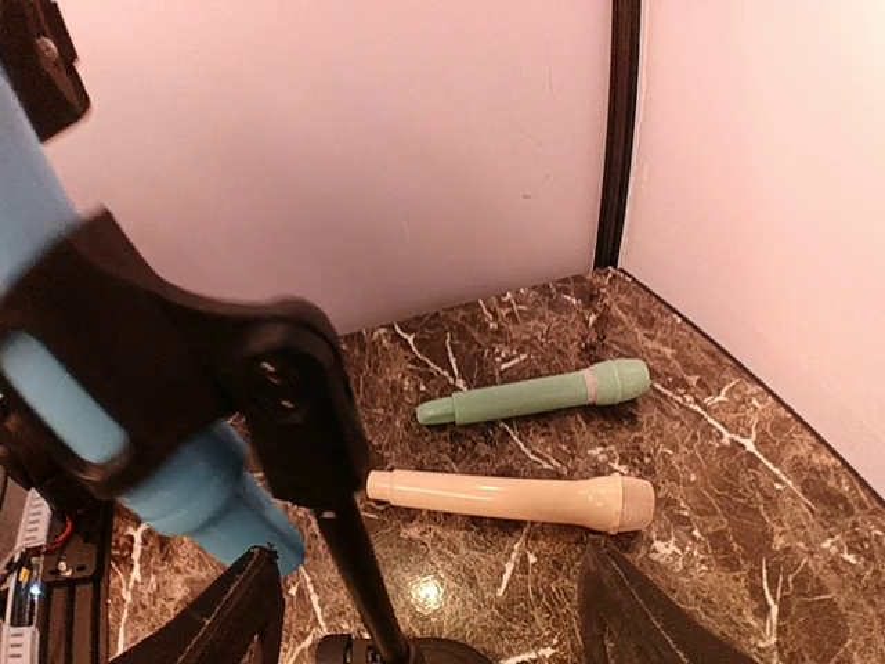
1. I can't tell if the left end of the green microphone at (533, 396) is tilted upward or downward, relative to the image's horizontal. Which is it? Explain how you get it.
Ends: left (416, 414); right (649, 376)
Result: Downward
